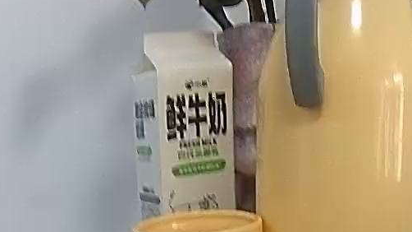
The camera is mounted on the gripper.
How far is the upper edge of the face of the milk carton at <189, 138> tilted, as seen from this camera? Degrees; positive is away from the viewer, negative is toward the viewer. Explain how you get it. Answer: Normal (right, down, forward): [0.40, -0.03, -0.92]
Result: 0
